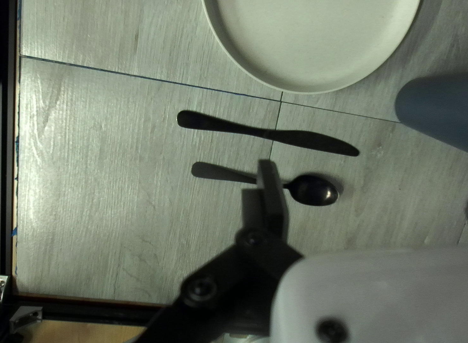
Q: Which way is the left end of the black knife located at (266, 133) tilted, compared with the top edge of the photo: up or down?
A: up
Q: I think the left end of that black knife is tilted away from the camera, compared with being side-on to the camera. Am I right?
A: no
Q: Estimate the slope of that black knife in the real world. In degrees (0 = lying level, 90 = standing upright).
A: 0 degrees
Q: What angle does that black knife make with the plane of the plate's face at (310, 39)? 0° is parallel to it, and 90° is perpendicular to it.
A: 0 degrees
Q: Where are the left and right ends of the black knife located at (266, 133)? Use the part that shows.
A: (176, 117) and (360, 149)
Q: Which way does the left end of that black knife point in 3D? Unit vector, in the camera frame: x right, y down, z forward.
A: x=-0.98, y=-0.15, z=-0.14
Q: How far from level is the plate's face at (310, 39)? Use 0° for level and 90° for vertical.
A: 1 degree
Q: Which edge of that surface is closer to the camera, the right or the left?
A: left
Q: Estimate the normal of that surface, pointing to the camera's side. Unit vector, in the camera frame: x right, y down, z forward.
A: x=0.10, y=0.24, z=-0.96
